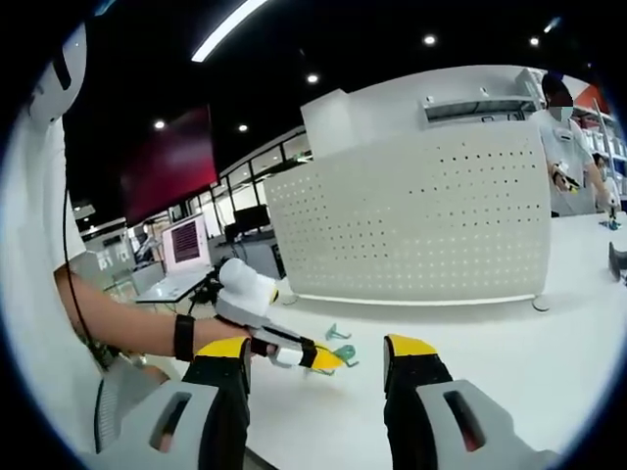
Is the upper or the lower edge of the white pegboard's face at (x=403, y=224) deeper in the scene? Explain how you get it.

Normal (right, down, forward): [-0.55, 0.27, -0.79]
Result: The lower edge.

